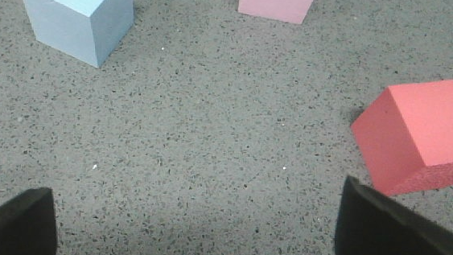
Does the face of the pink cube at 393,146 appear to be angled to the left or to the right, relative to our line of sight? Left
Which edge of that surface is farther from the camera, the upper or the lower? The lower edge
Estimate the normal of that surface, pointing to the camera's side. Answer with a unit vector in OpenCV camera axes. (-0.96, 0.10, -0.27)
